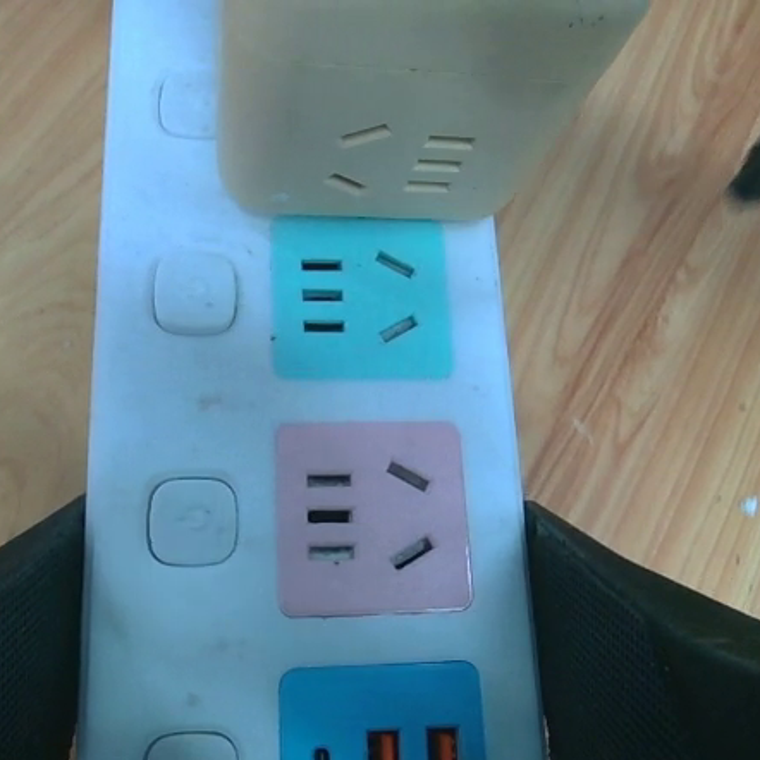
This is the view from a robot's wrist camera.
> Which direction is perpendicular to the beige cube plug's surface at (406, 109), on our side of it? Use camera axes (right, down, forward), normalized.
x=0.01, y=0.94, z=-0.33
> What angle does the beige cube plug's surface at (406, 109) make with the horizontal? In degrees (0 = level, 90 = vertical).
88 degrees
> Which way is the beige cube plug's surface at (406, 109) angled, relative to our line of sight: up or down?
down
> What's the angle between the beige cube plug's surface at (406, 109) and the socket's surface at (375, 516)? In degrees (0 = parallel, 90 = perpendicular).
89 degrees
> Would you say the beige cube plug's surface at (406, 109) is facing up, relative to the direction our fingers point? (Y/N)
N
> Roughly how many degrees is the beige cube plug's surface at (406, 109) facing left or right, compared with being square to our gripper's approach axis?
0 degrees
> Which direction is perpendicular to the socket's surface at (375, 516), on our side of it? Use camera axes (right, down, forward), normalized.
x=0.18, y=-0.31, z=-0.93
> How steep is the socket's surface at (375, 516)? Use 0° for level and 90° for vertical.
1 degree
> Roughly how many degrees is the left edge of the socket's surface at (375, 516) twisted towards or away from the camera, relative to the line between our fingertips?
6 degrees towards
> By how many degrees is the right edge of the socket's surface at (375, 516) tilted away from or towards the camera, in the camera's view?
10 degrees away
